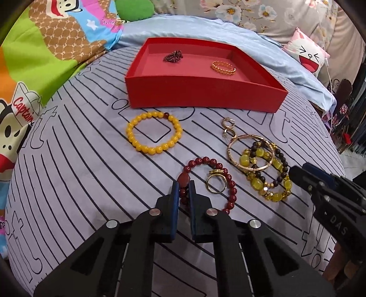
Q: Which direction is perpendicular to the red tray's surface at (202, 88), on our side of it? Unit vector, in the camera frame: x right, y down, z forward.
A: x=0.10, y=0.86, z=-0.51
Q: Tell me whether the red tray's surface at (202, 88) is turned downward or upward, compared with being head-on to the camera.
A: downward
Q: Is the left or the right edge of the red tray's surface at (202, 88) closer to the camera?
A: the left edge
